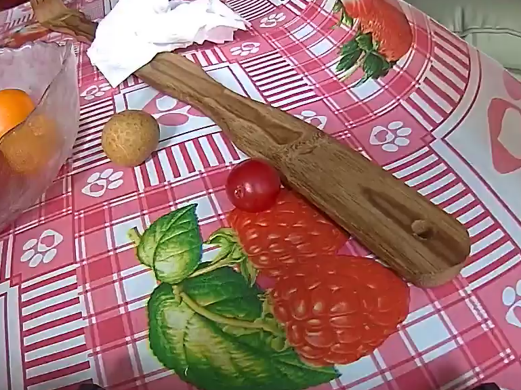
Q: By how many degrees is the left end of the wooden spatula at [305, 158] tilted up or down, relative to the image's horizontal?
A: Up by 34 degrees.
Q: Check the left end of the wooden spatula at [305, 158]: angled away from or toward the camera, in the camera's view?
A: Away from the camera.
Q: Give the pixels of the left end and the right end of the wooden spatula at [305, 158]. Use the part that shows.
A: [144, 58] and [458, 271]
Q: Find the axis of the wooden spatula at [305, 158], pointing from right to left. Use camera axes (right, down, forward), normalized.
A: [-0.63, -0.51, 0.58]
